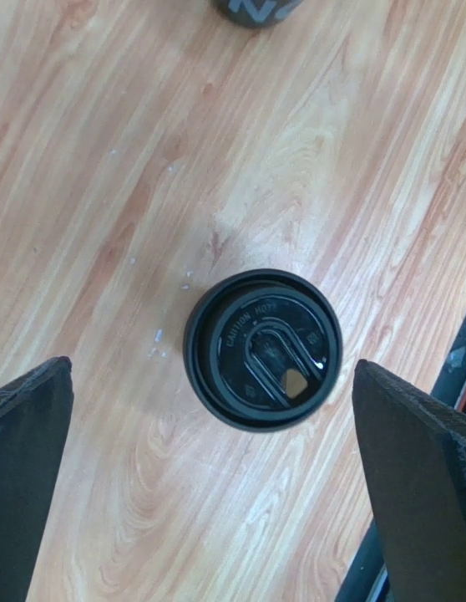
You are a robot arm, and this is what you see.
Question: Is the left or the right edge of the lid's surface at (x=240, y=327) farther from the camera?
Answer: Right

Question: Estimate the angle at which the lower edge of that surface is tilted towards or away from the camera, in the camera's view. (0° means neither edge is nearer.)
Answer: Away by 5 deg

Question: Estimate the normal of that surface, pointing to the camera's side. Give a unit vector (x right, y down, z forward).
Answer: [0.27, 0.04, -0.96]

